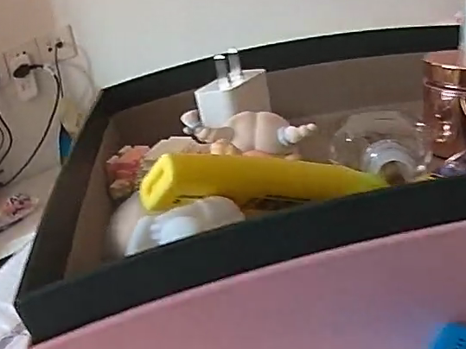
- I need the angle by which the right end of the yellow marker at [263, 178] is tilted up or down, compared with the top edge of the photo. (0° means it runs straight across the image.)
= 2 degrees down
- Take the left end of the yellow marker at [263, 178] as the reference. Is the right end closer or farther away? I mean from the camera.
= farther away
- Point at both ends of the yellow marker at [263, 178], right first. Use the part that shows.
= [386, 186] and [140, 179]
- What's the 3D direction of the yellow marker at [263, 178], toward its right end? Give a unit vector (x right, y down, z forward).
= [0.85, 0.04, 0.53]
